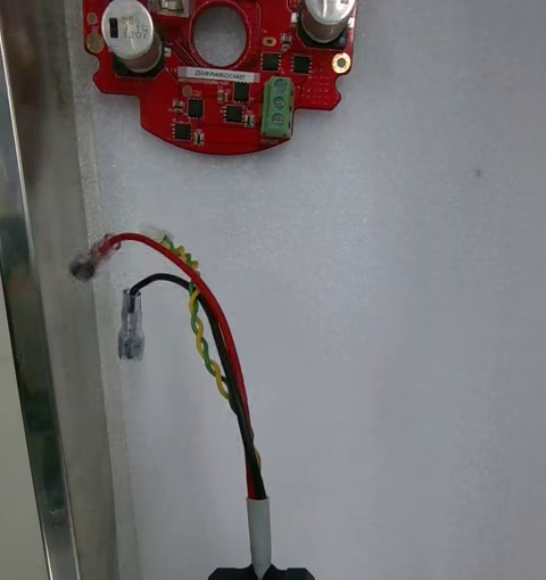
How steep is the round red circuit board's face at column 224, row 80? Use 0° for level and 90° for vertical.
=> 8 degrees
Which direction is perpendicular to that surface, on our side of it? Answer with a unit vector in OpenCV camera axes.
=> x=0.05, y=0.14, z=-0.99
